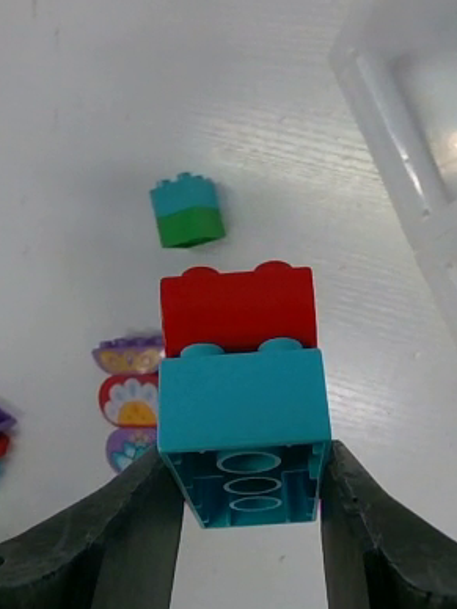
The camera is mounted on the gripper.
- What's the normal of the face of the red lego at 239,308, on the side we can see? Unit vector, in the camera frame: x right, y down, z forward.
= (-0.08, -0.16, -0.98)
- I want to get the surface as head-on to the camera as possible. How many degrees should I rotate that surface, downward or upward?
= turn it downward by 9 degrees
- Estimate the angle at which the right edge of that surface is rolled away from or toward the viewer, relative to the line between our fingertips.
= 0 degrees
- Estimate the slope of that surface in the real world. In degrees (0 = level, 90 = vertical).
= 26 degrees
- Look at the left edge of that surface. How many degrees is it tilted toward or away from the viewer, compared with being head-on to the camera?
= away from the viewer by 4 degrees
